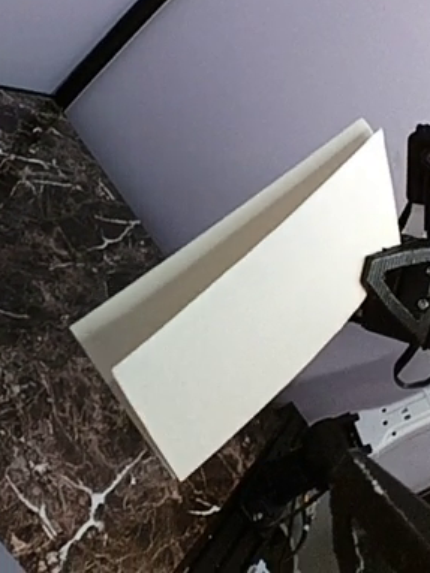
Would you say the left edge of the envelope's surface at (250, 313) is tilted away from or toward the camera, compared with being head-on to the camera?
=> Toward.
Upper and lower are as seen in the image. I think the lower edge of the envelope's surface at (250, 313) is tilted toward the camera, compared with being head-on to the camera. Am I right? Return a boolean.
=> False
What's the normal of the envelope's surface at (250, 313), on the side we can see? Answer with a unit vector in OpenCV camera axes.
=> [0.66, 0.25, -0.71]
